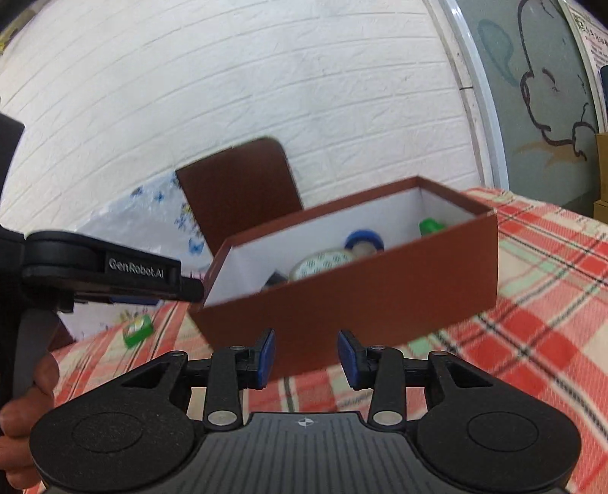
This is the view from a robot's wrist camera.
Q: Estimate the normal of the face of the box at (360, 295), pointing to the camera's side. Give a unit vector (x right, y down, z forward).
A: x=0.05, y=0.41, z=-0.91
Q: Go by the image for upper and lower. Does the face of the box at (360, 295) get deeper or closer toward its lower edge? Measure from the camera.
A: deeper
